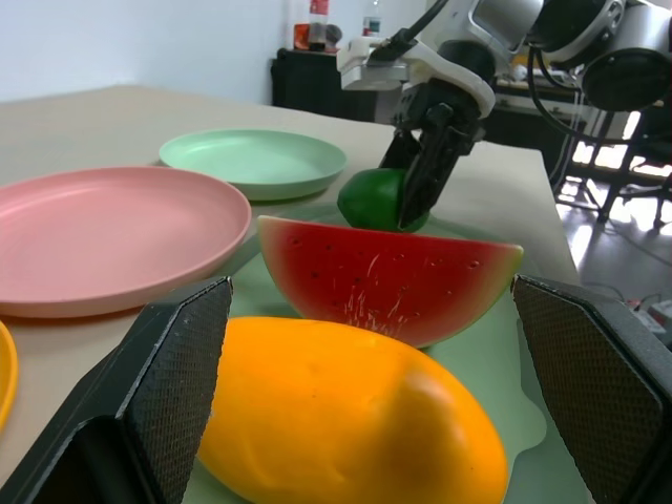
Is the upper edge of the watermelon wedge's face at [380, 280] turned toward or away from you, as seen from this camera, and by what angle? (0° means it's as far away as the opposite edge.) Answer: 8 deg toward
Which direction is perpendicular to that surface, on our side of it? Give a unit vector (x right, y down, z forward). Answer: [-0.19, 0.07, -0.98]
